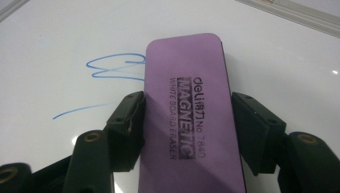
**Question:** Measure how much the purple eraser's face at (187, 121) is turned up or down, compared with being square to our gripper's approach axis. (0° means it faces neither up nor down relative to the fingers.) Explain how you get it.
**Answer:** Normal (right, down, forward): [-0.12, -0.33, -0.94]
Fingers: [-0.01, -0.31, 0.95]
Result: Up by 37°

